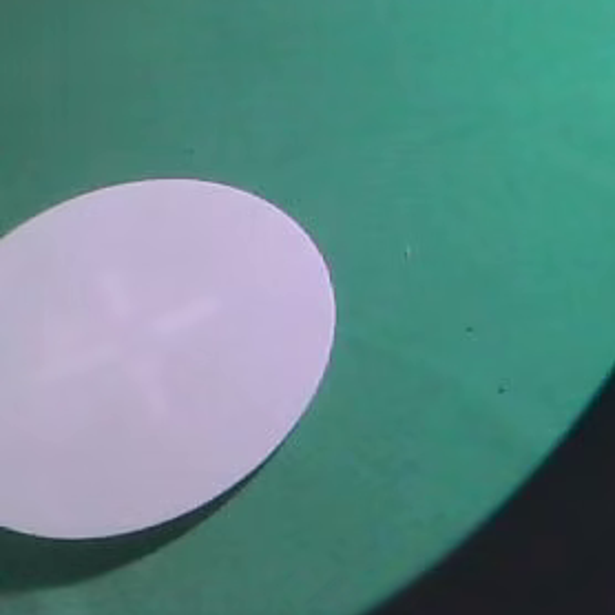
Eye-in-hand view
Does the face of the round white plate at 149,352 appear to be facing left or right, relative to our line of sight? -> left
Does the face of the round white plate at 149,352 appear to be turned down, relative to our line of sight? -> no
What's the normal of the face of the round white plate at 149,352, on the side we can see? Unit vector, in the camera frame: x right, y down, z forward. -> (-0.19, -0.47, -0.86)
